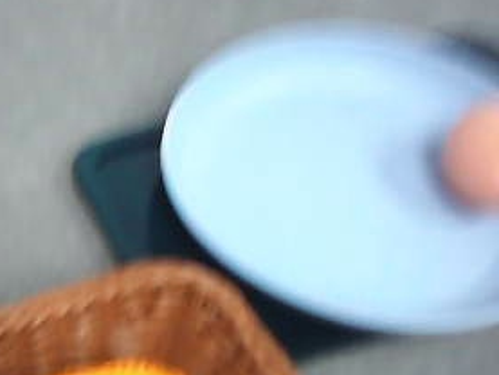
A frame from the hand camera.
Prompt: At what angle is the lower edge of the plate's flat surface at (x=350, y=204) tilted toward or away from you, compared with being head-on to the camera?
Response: toward me by 42°

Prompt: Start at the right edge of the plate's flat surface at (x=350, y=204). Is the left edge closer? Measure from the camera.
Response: yes

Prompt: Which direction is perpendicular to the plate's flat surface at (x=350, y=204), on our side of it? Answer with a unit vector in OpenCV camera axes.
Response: (0.19, -0.66, -0.73)

